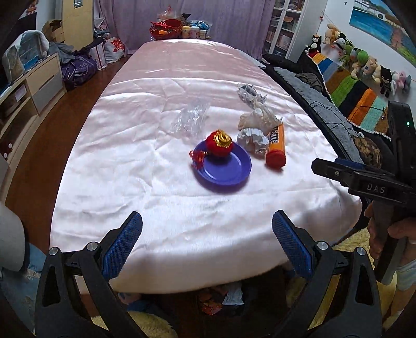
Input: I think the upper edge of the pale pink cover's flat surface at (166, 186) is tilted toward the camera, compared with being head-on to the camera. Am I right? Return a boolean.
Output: False
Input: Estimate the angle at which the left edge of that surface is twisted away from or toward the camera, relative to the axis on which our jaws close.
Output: 8 degrees toward
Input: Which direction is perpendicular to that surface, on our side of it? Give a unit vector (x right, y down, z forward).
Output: [0.15, -0.58, -0.80]
